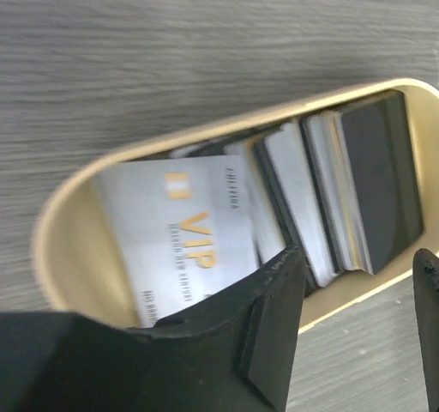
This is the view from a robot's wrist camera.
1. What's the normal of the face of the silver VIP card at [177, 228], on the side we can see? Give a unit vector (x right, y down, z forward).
x=-0.09, y=0.33, z=-0.94
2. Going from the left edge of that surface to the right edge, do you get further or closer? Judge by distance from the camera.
closer
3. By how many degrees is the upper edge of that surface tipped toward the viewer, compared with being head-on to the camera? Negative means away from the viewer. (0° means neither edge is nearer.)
23
